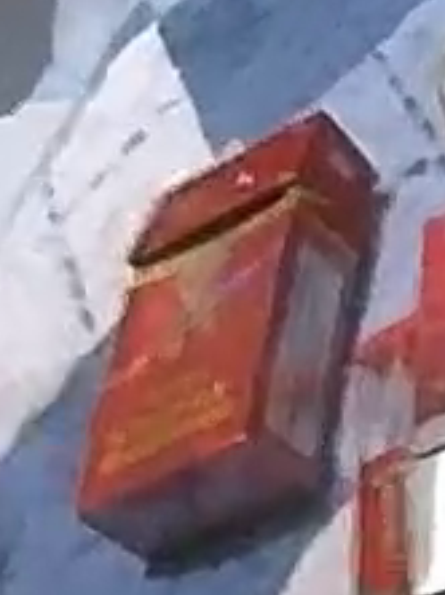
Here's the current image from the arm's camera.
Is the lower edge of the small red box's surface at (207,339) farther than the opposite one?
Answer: Nope.
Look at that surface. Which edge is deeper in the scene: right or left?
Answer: The left edge.
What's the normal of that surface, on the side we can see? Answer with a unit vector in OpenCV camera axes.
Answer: x=-0.66, y=-0.58, z=-0.48
